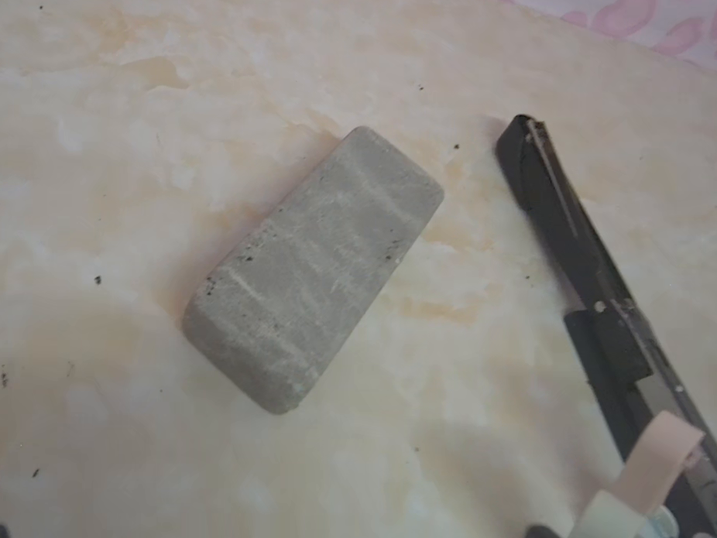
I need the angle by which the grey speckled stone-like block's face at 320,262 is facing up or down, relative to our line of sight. 32 deg up.
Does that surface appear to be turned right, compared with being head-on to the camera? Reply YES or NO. YES
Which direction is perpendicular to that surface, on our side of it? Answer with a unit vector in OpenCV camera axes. x=0.42, y=-0.49, z=-0.76
